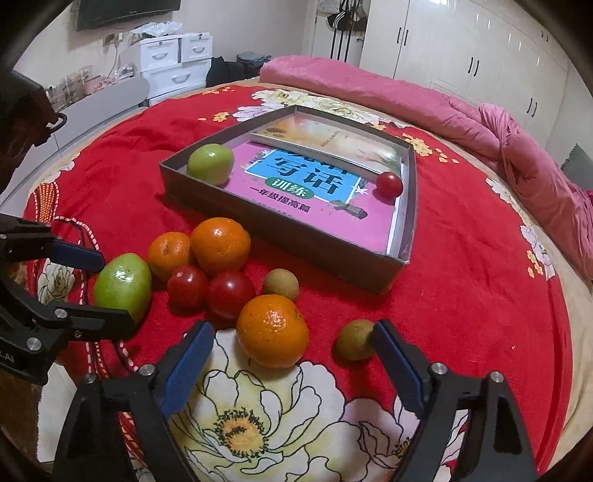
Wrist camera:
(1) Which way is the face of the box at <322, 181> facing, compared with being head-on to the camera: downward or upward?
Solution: Up
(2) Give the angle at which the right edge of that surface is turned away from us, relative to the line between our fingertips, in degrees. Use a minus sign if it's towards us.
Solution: 7
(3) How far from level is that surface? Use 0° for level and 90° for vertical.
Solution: 0°
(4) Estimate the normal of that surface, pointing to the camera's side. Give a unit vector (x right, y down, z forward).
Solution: (0.13, -0.65, -0.75)
